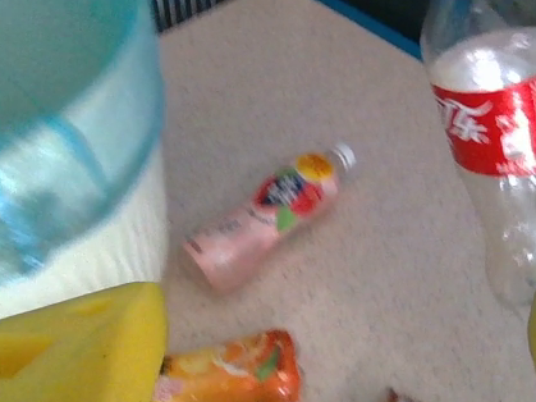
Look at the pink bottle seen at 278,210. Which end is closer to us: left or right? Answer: left
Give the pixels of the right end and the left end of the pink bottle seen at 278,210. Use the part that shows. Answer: 349,147 and 204,276
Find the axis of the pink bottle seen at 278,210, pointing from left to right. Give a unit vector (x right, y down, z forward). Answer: (0.71, -0.61, 0.35)
